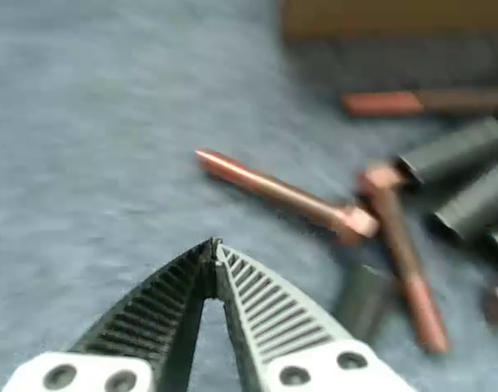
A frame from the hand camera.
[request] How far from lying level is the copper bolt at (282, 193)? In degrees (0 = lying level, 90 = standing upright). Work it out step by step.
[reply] Ends: right (374, 234); left (195, 154)
Axis, left to right (right, down, forward): x=0.89, y=0.41, z=-0.21
Up: x=-0.09, y=-0.17, z=-0.98
Result: 3°
